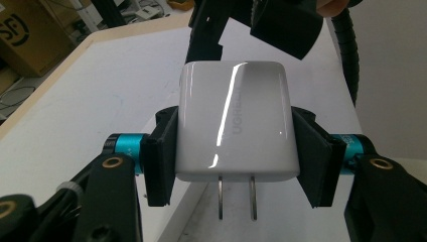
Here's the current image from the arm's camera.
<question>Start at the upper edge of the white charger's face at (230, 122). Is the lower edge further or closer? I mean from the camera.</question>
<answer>closer</answer>
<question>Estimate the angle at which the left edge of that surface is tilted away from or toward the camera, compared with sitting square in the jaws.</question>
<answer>1 deg away from the camera</answer>
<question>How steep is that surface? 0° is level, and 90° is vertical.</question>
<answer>24 deg</answer>
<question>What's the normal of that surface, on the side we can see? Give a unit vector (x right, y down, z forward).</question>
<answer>(-0.03, -0.34, -0.94)</answer>
